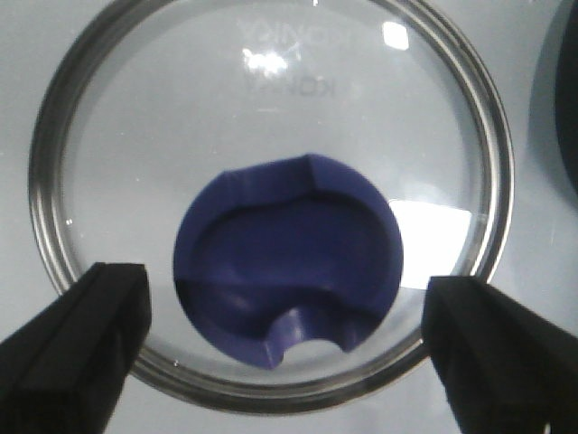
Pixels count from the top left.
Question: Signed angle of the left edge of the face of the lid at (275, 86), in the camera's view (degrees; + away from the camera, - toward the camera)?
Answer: -2

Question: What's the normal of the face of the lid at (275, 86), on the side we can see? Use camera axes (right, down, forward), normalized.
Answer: (0.07, 0.31, -0.95)

